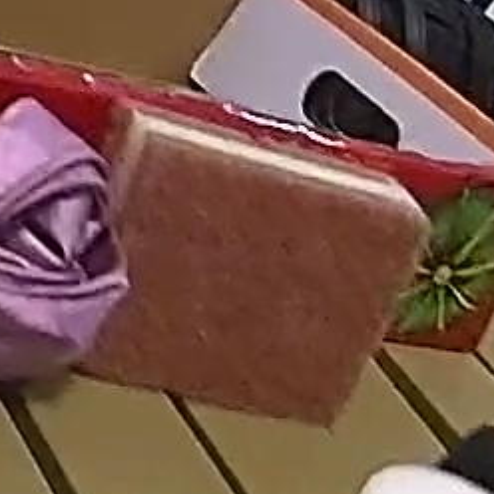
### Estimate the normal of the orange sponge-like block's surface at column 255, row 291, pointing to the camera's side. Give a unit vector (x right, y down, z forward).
x=0.38, y=0.43, z=-0.82

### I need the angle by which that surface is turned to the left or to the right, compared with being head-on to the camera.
25° right

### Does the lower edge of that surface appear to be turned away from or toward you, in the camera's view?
away

